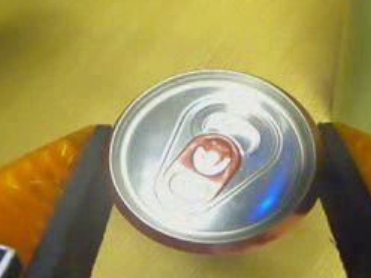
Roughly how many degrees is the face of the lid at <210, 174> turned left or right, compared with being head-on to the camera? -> 1 degree left
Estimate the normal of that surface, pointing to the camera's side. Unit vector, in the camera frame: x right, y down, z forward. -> (-0.06, -0.12, -0.99)
